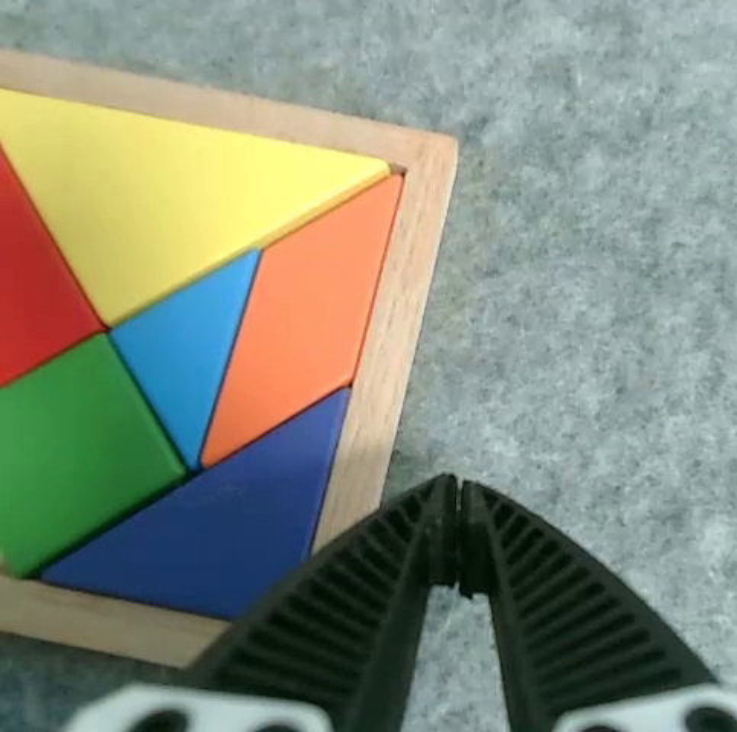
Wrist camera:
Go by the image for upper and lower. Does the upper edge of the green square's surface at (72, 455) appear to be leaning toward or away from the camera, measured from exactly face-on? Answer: Away from the camera
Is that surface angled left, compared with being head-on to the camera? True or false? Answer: True
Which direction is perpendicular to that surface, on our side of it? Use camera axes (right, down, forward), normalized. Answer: x=-0.14, y=-0.25, z=-0.96
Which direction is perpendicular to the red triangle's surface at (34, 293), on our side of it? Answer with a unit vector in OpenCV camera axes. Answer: x=-0.14, y=-0.26, z=-0.95
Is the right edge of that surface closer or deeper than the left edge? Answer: Closer
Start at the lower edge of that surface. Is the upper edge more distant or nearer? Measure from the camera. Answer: More distant
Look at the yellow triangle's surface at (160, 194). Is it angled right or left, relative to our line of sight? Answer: Left
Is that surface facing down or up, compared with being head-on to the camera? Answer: Up
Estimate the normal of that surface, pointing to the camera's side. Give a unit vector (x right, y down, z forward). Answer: x=-0.12, y=-0.27, z=-0.96
